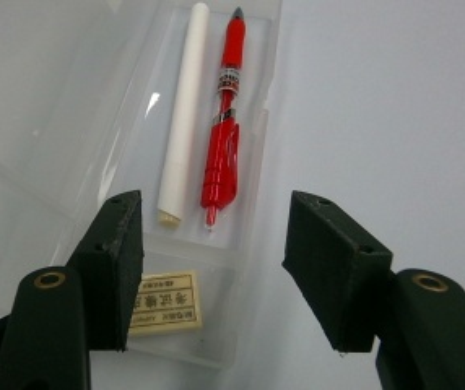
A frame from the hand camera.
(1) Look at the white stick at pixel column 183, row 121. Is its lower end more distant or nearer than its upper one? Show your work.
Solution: Ends: lower column 167, row 226; upper column 201, row 3
Axis, upper to lower (right, down, forward): (-0.06, 0.89, -0.46)
Result: Nearer.
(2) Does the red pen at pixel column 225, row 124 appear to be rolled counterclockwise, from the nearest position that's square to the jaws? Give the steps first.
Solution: Ends: upper column 235, row 8; lower column 215, row 227
Axis, lower to upper (right, down, forward): (0.07, -0.90, 0.44)
Fingers: (-0.13, -0.30, 0.95)
Result: No.
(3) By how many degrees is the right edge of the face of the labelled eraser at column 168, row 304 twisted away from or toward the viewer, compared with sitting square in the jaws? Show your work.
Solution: Normal (right, down, forward): (0.13, -0.43, -0.90)
Line between the fingertips: (0.99, 0.00, 0.13)
Result: 1° away from the viewer.
